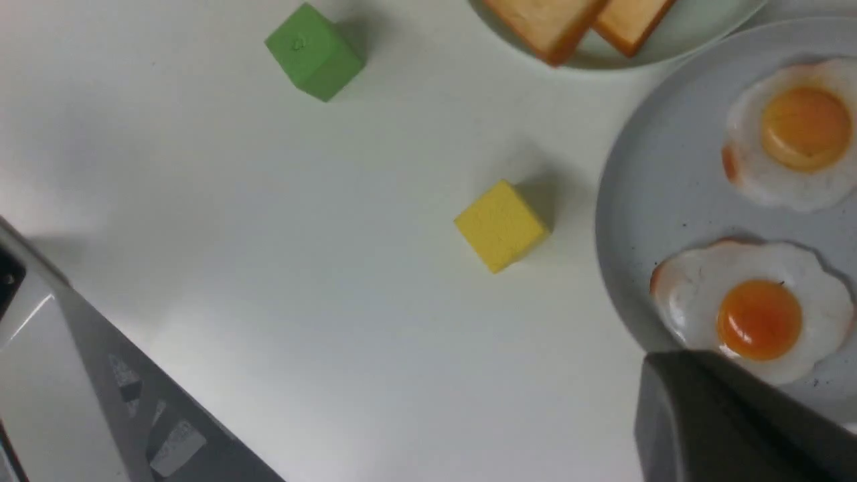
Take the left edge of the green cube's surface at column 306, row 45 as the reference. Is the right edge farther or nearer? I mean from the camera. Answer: Nearer
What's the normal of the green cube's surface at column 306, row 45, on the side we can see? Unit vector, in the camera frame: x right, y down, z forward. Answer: (-0.24, -0.04, -0.97)
